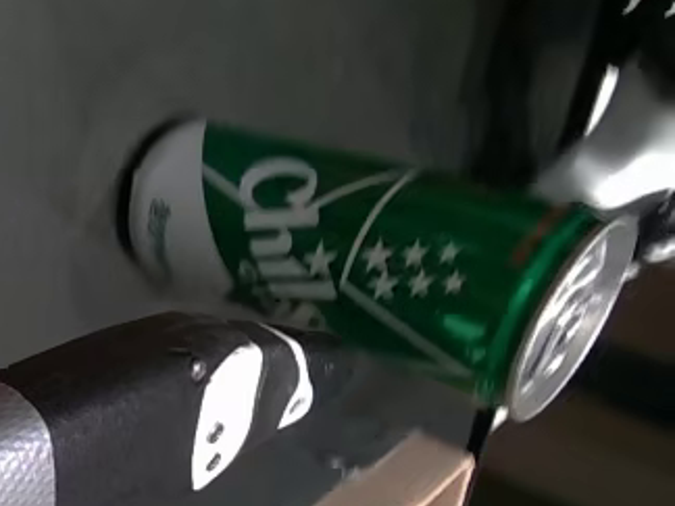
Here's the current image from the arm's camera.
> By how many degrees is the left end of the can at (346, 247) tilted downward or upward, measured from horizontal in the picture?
Upward by 18 degrees.
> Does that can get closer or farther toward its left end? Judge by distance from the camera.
Farther.
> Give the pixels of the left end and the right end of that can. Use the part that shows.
(124, 176) and (600, 330)
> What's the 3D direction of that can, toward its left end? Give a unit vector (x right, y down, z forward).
x=-0.84, y=-0.32, z=0.45
